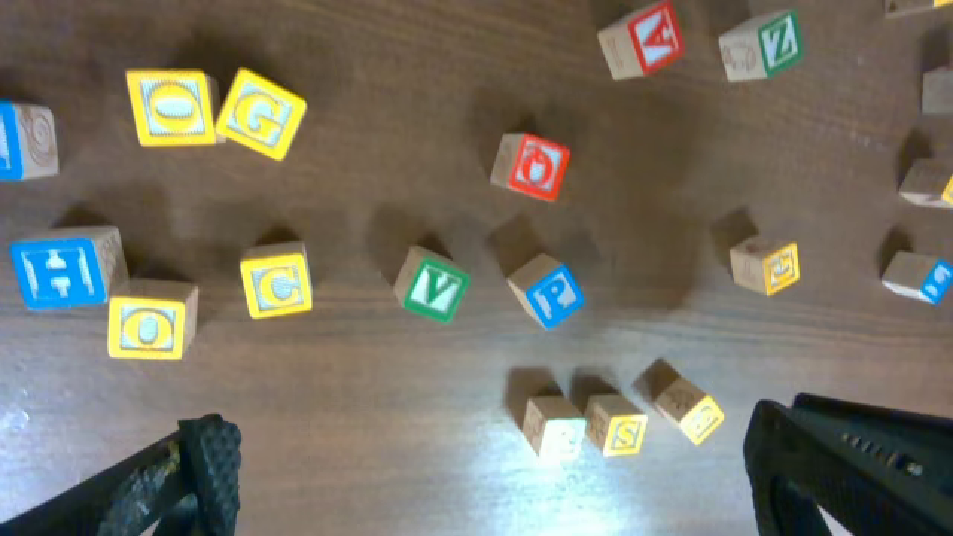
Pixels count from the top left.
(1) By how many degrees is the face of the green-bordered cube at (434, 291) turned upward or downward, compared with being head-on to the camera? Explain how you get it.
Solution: Normal (right, down, forward): [0.29, 0.26, -0.92]
Result: 18° downward
